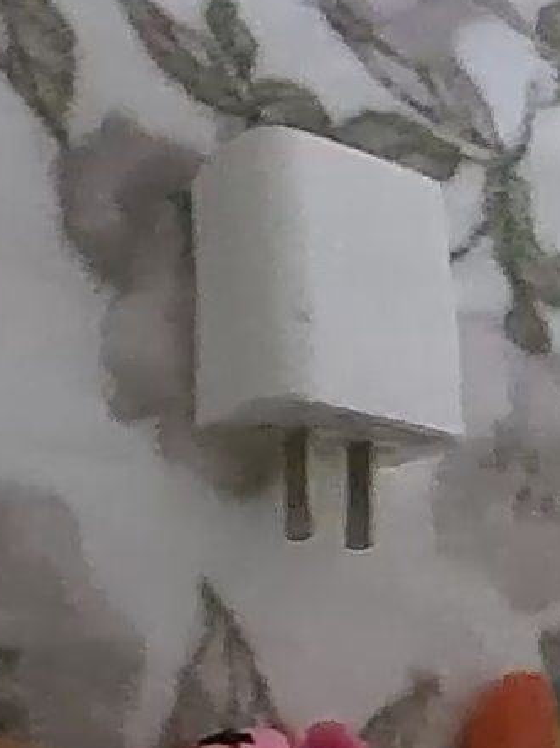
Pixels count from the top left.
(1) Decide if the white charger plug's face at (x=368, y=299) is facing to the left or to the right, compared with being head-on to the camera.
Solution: right
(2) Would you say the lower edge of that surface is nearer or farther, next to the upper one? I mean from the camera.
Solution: nearer
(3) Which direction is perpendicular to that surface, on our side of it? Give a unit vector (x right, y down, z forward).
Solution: x=0.58, y=-0.24, z=-0.78
